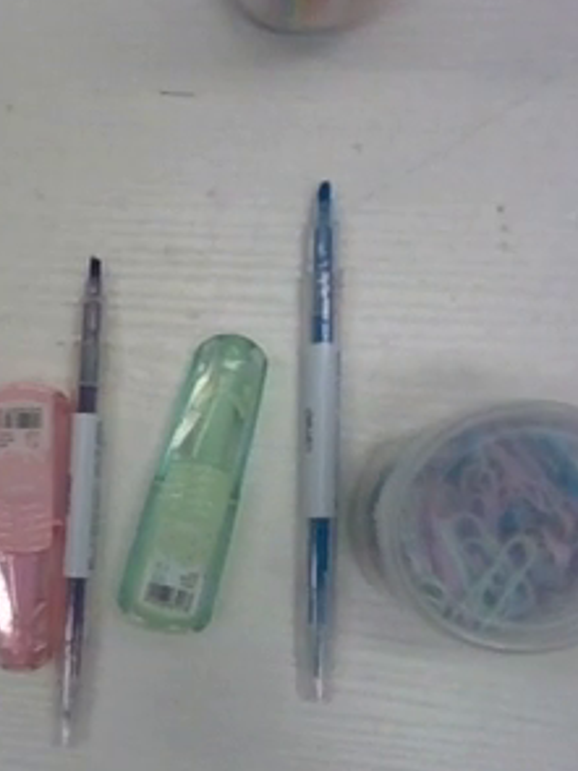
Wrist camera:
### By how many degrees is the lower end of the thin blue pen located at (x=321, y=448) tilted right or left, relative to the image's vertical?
1 degree left.

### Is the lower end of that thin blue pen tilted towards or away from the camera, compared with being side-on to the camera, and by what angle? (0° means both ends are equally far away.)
0 degrees.

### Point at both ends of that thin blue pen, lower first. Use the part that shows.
(x=317, y=699) and (x=323, y=184)

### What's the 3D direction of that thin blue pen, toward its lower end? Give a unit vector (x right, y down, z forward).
(0.02, 1.00, -0.06)

